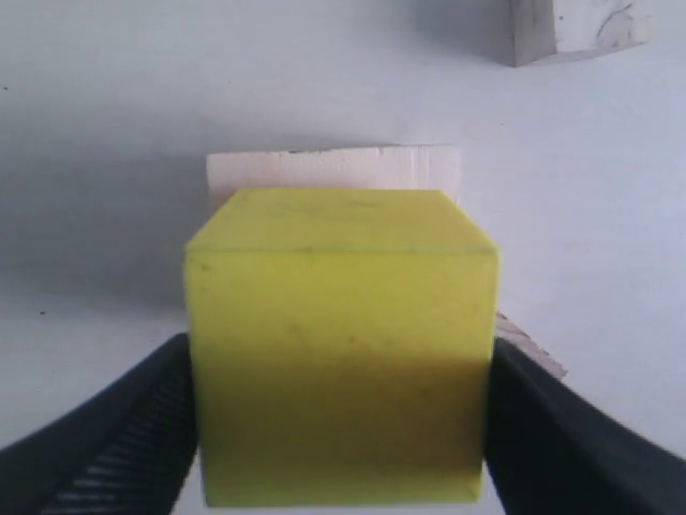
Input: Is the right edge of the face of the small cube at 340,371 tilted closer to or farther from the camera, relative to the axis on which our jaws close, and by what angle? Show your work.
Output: Normal (right, down, forward): (0.05, 0.30, -0.95)
Line between the fingertips: (1.00, 0.00, 0.00)
Result: Farther by 2 degrees
